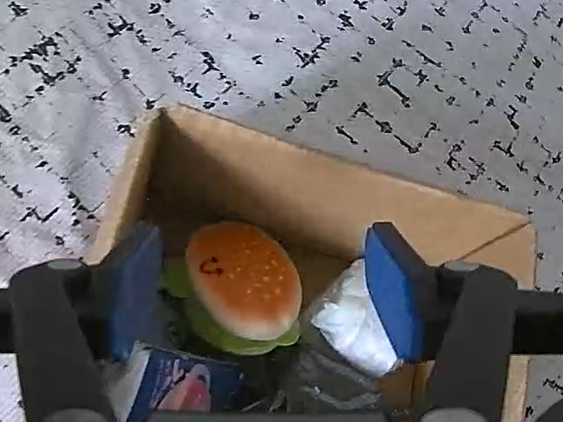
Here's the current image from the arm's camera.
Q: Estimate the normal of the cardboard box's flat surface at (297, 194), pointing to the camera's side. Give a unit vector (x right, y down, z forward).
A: x=-0.20, y=0.87, z=-0.45
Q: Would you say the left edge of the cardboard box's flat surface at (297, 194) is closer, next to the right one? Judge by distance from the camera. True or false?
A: False.
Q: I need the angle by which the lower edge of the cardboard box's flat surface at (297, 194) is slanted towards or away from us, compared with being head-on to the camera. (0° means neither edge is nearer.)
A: Away by 61°.
